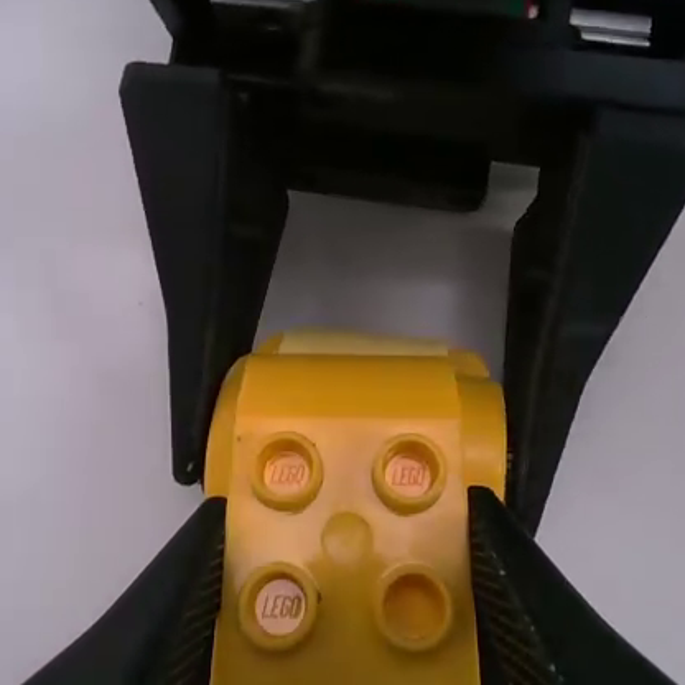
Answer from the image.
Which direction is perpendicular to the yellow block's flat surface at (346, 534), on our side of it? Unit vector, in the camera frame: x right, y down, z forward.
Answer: x=-0.03, y=-0.41, z=-0.91
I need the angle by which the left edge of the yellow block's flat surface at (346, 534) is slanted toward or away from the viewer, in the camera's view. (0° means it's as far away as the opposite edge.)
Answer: 2° away
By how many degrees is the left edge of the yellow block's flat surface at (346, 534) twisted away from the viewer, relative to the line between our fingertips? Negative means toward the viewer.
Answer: 1
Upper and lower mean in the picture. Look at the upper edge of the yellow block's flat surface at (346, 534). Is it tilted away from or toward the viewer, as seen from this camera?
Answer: away
